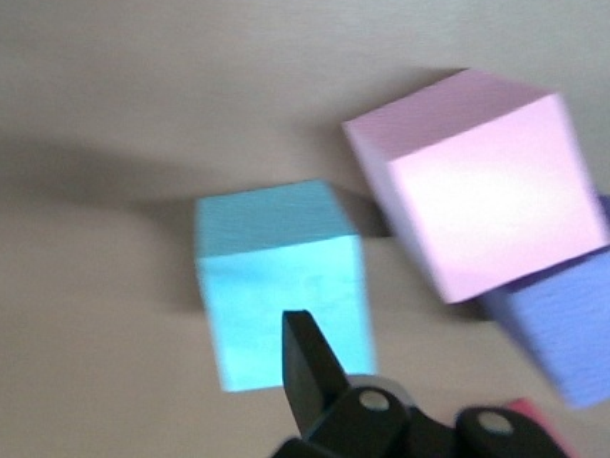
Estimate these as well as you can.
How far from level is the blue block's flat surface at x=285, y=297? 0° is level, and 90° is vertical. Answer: 4°
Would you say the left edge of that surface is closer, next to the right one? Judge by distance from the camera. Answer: Yes
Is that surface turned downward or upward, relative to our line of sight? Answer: Down
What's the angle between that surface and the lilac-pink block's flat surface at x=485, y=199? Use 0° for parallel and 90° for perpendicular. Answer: 5°
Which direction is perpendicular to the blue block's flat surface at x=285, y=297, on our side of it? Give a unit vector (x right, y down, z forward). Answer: (0.20, 0.35, -0.91)
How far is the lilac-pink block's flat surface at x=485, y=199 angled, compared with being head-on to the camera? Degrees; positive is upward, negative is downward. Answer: -24
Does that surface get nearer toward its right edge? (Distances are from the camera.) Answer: No
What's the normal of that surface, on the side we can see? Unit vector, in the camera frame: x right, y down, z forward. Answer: (0.18, 0.43, -0.89)
